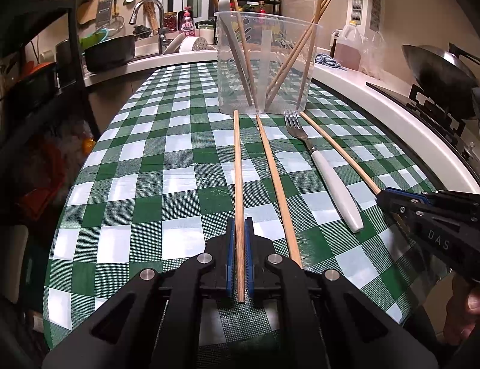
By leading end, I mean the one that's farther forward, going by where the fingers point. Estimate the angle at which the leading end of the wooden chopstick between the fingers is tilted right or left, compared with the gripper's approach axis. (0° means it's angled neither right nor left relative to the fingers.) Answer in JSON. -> {"direction": "left", "degrees": 1}
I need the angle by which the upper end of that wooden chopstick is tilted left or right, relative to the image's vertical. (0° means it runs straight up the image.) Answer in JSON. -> {"direction": "left", "degrees": 2}
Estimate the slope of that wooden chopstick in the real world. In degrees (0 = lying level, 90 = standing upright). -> 2°.
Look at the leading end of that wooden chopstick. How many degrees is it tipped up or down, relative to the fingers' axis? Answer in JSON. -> {"direction": "up", "degrees": 27}
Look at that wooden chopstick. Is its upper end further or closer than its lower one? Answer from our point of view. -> Further.
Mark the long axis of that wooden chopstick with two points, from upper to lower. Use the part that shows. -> (236, 109) and (241, 302)
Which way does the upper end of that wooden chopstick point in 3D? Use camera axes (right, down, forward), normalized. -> x=-0.02, y=-0.71, z=0.71
